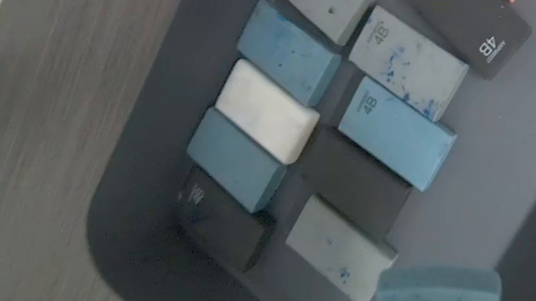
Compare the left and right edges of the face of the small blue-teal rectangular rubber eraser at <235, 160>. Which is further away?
Left.
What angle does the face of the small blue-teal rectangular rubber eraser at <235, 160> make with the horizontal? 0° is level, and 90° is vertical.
1°.
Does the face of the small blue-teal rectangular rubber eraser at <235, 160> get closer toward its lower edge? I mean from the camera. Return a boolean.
False
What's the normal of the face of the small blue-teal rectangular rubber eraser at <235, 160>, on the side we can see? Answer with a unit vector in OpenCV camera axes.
[-0.56, 0.11, -0.82]
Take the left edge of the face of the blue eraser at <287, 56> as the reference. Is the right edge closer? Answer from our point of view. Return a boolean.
True
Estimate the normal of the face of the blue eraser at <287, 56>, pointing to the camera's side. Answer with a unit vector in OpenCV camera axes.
[-0.59, 0.10, -0.80]
